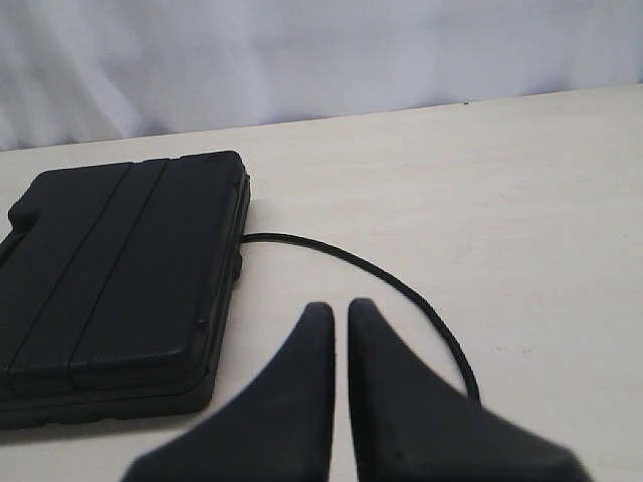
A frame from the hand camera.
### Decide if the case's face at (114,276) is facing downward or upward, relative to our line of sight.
upward

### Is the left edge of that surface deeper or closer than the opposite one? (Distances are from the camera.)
deeper

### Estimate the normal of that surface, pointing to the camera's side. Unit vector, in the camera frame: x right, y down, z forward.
[-0.11, -0.79, -0.60]

